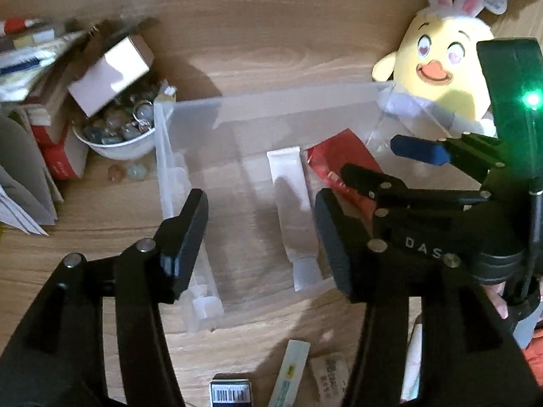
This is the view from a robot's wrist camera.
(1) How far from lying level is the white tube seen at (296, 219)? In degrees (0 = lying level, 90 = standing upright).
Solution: 5°.
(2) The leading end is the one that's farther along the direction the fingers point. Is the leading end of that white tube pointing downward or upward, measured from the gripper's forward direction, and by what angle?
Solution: 23° upward.
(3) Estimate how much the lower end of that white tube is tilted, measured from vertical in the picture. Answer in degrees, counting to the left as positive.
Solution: -11
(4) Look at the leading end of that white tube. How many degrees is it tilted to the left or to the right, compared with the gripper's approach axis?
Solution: 4° to the left.
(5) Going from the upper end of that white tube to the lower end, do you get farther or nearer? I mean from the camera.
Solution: Nearer.
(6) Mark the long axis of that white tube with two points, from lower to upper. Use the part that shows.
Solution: (308, 288) and (282, 148)
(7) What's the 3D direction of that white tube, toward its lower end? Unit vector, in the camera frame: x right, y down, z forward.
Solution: (0.10, 0.82, -0.57)
